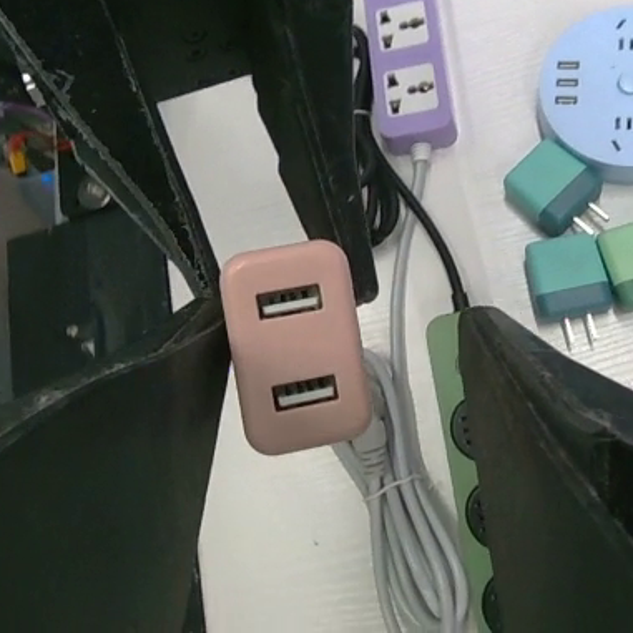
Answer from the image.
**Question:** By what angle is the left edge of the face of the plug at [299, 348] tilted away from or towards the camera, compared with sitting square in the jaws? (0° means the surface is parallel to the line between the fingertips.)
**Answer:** 6° towards the camera

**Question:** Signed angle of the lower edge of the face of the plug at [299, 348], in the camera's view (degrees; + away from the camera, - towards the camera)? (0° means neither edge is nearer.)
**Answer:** 6

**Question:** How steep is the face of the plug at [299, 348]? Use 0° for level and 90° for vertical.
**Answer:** 24°

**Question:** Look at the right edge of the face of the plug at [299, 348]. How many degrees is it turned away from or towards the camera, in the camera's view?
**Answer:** 1° away from the camera

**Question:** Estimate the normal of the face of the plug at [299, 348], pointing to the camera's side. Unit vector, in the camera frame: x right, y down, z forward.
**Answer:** [0.04, 0.05, -1.00]

